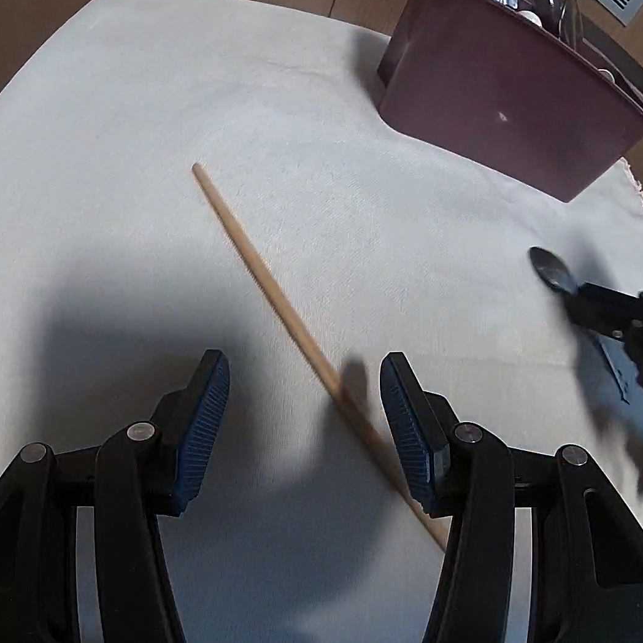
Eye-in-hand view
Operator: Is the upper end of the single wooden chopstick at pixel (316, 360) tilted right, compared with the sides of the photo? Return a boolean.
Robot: false
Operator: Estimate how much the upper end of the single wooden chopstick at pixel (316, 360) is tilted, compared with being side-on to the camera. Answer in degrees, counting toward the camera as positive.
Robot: -3
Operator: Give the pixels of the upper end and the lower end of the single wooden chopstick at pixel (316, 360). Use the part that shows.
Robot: (194, 163) and (446, 547)
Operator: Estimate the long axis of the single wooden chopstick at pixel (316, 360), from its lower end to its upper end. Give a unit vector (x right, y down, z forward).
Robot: (-0.55, -0.83, 0.11)
